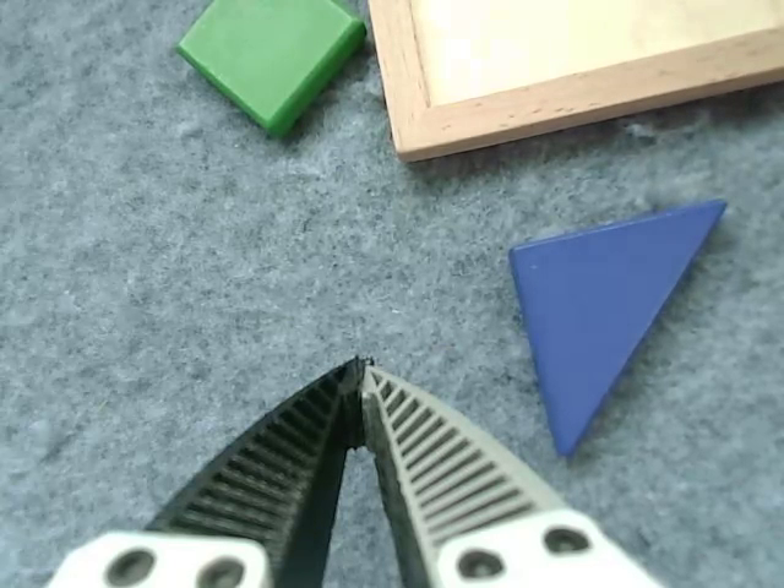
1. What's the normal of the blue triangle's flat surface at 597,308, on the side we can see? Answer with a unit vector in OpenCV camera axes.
x=-0.15, y=-0.05, z=-0.99
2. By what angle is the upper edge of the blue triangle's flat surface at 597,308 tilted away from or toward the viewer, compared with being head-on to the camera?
1° away.
